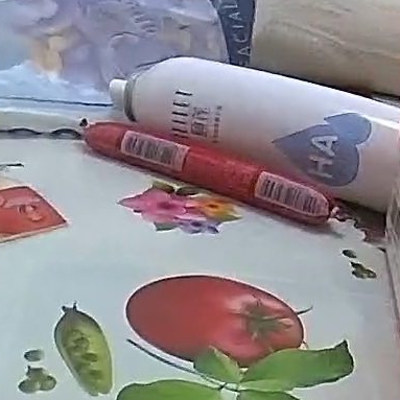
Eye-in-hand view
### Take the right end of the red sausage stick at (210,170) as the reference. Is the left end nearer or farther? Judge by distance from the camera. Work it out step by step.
Ends: left (84,130); right (333,218)
Axis, right to left (right, down, forward): (-0.84, -0.30, 0.46)
Result: Farther

